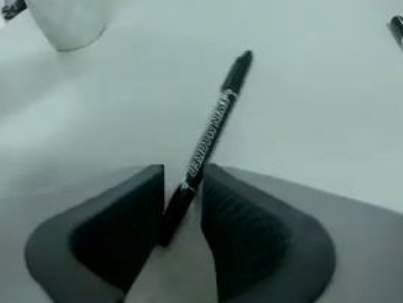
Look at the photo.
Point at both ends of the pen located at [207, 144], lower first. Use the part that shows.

[158, 243] and [247, 50]

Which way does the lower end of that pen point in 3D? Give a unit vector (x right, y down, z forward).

(-0.38, 0.81, -0.44)

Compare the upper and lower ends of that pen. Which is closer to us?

the lower end

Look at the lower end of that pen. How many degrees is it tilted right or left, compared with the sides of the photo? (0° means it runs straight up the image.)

25 deg left

